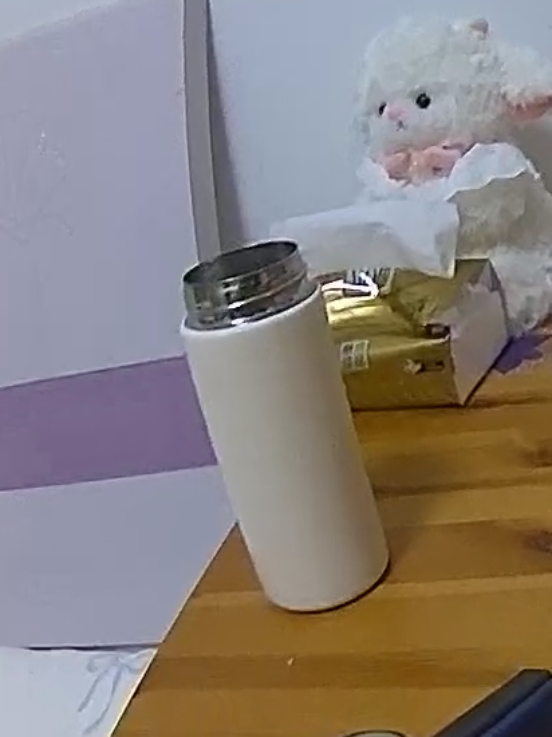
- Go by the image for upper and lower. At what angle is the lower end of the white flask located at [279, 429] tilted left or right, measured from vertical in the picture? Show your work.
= Ends: lower [339, 604]; upper [231, 250]
Result: 17 deg right
